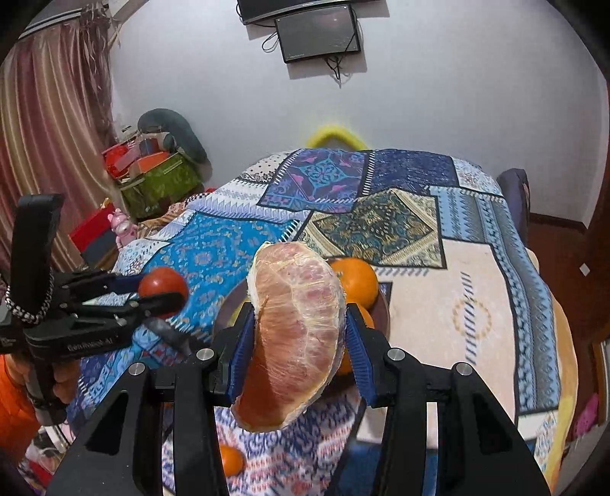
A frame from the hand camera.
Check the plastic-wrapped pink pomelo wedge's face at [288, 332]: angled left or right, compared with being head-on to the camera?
left
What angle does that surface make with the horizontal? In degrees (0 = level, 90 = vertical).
31 deg
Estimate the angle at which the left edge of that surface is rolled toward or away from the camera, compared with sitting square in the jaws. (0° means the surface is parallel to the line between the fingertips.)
away by 6 deg
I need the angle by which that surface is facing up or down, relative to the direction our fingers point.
up by 34 deg
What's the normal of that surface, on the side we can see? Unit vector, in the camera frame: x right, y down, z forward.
(-0.08, -0.35, -0.94)
